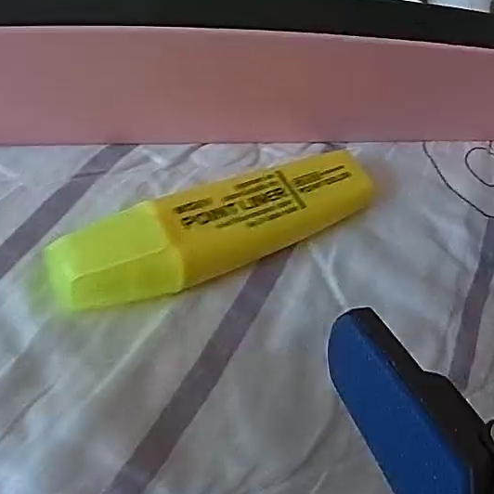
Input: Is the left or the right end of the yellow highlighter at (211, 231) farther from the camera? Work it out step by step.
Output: Ends: left (51, 285); right (369, 170)
Axis, right to left (right, down, forward): x=-0.80, y=0.31, z=-0.51
Result: The right end.
